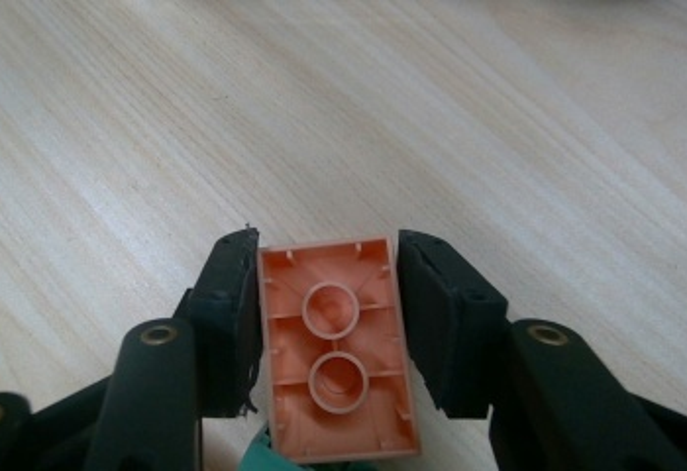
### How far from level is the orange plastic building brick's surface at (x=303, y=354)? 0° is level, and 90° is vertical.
10°.

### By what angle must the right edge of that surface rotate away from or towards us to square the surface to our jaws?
Turn it 2° towards us.

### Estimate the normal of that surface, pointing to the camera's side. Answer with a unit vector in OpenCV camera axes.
(0.16, -0.26, -0.95)

